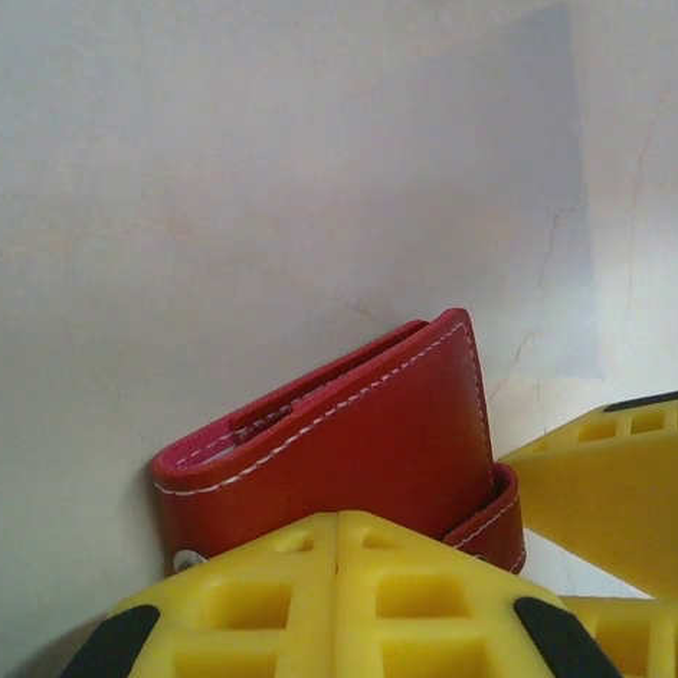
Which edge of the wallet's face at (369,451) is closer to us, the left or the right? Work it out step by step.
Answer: Normal (right, down, forward): x=0.71, y=0.01, z=-0.71
Result: the left edge
